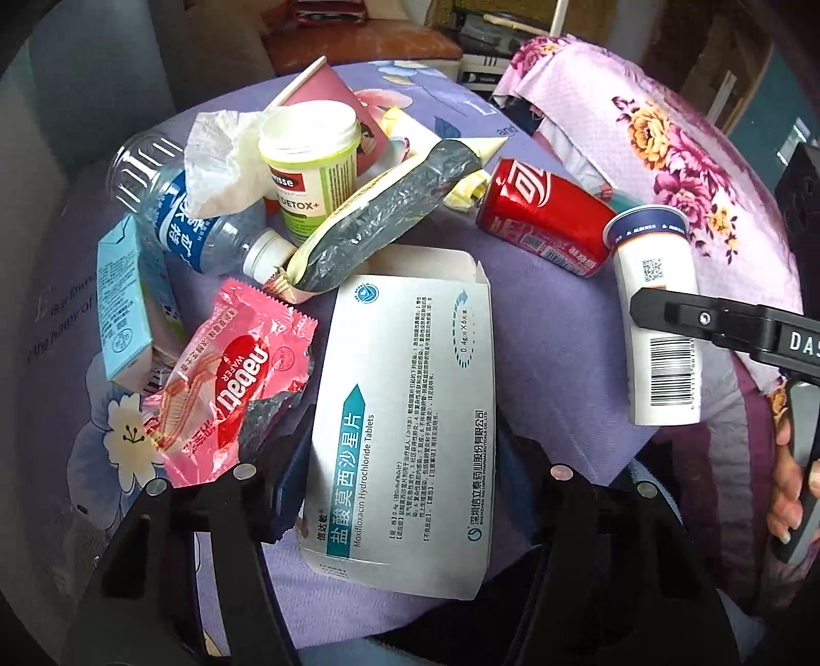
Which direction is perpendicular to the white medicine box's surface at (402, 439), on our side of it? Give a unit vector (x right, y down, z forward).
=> x=0.01, y=-0.42, z=-0.91
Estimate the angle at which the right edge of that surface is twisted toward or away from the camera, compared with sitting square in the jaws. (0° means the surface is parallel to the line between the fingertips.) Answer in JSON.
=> {"direction": "toward", "degrees": 1}
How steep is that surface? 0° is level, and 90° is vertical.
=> 6°.
